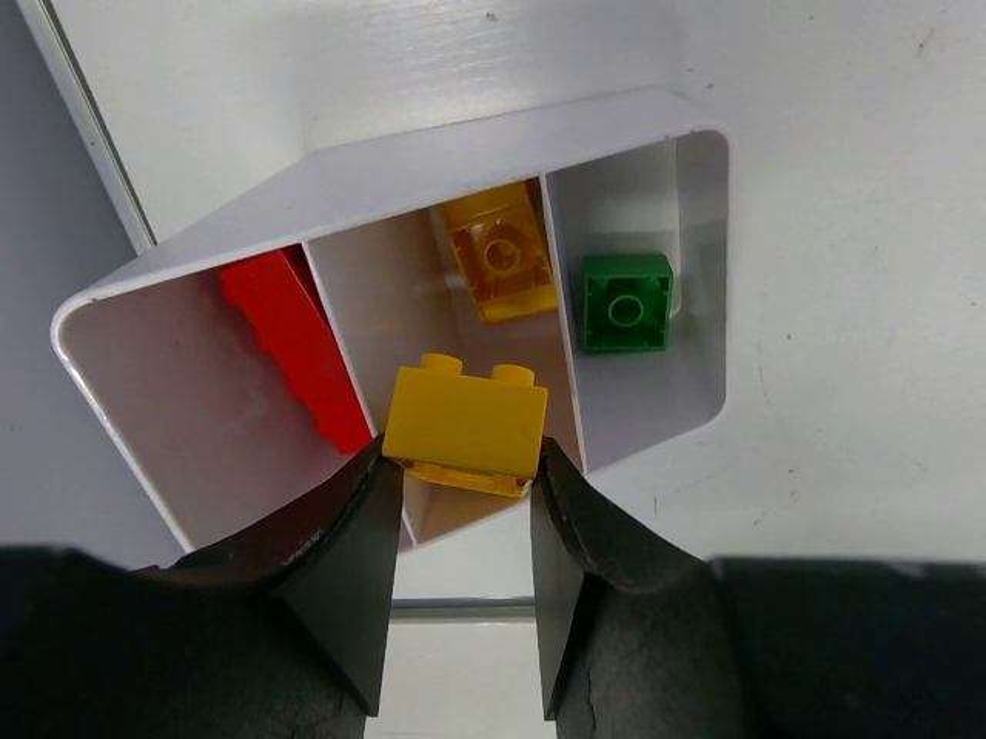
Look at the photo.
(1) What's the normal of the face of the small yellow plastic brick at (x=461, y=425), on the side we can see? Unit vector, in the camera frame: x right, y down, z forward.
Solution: x=0.00, y=-0.37, z=-0.93
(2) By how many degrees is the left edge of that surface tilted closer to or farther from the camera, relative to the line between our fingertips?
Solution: 0°
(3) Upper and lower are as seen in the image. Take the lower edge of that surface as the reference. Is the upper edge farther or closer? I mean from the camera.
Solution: farther
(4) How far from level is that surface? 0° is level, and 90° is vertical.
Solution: 54°
